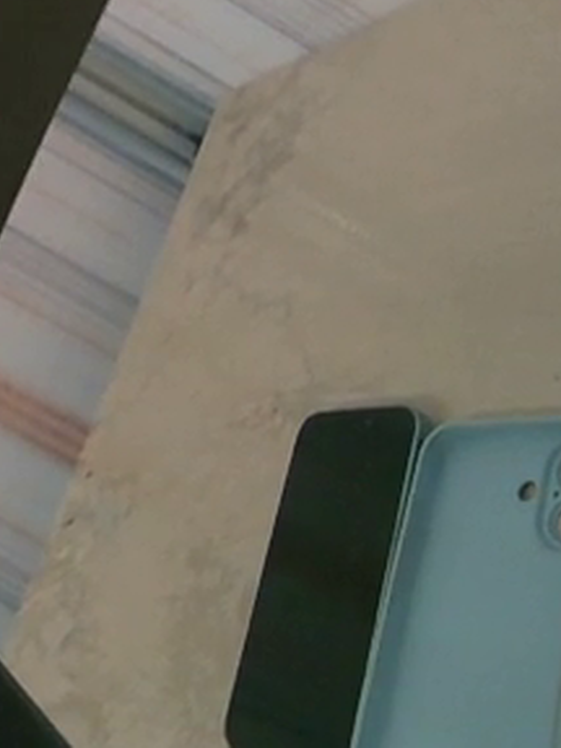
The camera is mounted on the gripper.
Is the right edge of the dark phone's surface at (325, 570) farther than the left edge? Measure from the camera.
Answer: nope
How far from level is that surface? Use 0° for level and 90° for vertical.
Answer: 2°
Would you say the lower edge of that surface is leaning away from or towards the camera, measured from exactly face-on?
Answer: towards
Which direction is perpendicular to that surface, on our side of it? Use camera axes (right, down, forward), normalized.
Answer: [-0.74, -0.42, -0.52]
